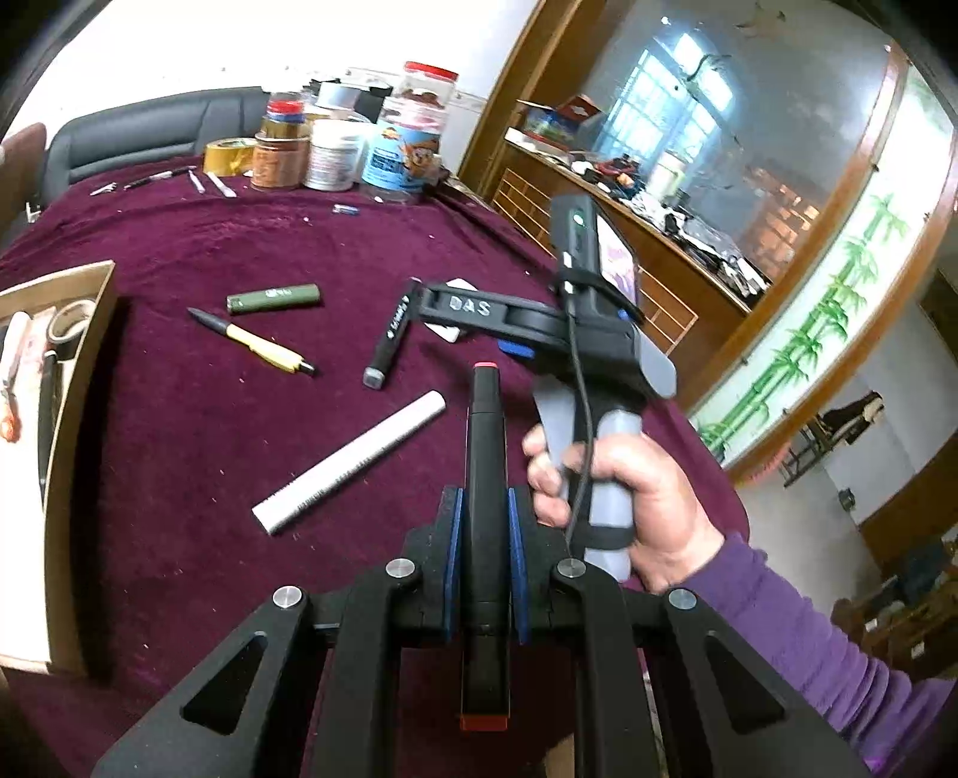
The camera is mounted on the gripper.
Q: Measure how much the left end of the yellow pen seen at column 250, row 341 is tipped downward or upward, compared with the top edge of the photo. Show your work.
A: Ends: left column 187, row 308; right column 314, row 374
Result: upward by 27 deg
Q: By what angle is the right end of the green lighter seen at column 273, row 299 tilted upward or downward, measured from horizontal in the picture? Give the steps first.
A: Ends: right column 321, row 293; left column 226, row 307
Result: upward by 8 deg
